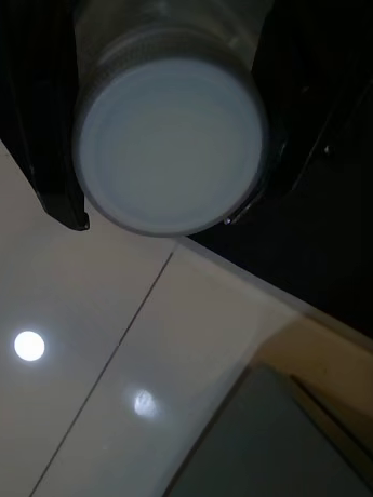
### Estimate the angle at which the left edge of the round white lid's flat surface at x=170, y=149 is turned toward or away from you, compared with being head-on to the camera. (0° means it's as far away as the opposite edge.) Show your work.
Normal (right, down, forward): x=0.13, y=0.57, z=-0.81
Result: Toward by 7 degrees

